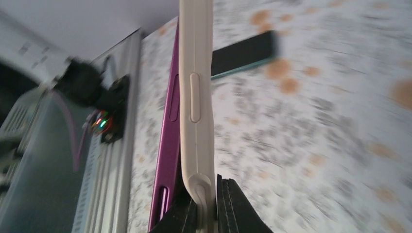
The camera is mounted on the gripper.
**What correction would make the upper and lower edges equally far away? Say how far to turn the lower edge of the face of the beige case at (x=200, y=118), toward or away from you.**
Turn it 5 degrees away from me.

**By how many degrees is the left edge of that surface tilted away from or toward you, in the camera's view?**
7 degrees toward me.

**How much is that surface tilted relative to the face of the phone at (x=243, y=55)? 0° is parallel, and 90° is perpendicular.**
47 degrees.

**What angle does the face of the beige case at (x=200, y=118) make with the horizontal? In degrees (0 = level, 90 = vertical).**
46 degrees.

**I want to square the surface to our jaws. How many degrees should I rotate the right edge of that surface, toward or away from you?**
Turn it 11 degrees toward me.

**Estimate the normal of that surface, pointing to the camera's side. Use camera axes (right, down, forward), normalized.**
(0.15, -0.09, -0.98)

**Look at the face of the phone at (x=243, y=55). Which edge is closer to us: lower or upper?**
The lower edge.

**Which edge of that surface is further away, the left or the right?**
The left edge.

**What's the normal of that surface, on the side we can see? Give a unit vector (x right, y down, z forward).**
(-0.52, -0.44, -0.73)

